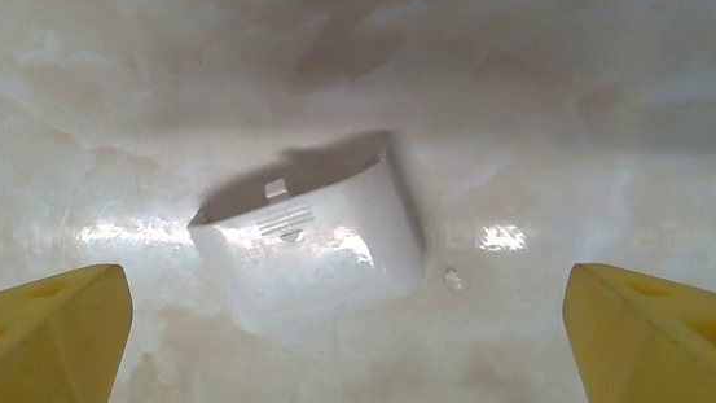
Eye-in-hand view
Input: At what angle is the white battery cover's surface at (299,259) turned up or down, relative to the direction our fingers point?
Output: 7° up.
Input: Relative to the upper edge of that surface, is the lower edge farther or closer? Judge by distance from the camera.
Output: Farther.
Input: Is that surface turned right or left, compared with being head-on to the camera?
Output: Left.
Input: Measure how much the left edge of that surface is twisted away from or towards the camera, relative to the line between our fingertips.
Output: 7° away.
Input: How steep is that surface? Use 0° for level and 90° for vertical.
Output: 6°.
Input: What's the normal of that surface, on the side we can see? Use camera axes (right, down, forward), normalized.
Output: [-0.09, 0.51, -0.86]
